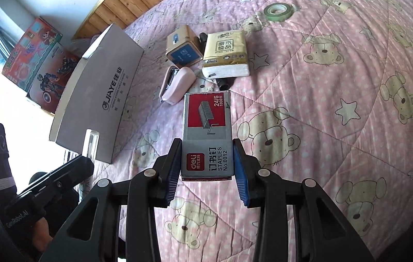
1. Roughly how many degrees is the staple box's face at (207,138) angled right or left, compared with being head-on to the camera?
4° left
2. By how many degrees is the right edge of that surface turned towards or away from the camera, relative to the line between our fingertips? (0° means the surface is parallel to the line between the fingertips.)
5° towards
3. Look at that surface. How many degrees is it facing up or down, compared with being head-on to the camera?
15° up
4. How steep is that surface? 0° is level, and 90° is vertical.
25°
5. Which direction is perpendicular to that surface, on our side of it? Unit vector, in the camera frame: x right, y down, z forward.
[-0.08, -0.31, -0.95]
